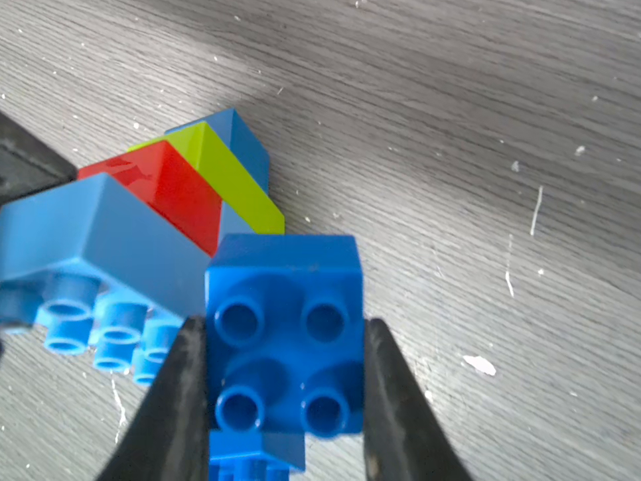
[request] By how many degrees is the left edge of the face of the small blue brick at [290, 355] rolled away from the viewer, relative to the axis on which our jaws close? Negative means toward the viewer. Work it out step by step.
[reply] Normal (right, down, forward): x=-0.04, y=0.23, z=-0.97
Line between the fingertips: x=1.00, y=0.00, z=0.02
Result: 3
